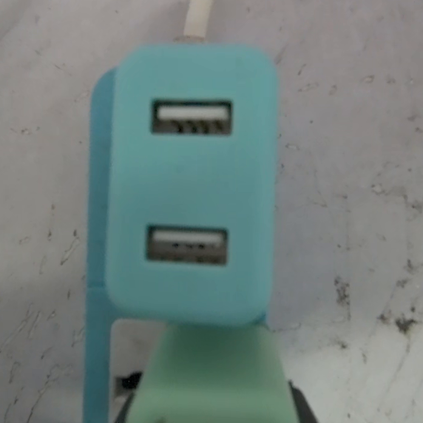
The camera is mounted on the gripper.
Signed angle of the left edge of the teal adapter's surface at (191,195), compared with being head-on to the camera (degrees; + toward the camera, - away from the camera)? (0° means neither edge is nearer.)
-7
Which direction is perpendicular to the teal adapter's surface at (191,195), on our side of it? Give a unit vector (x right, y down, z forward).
x=-0.08, y=0.02, z=-1.00
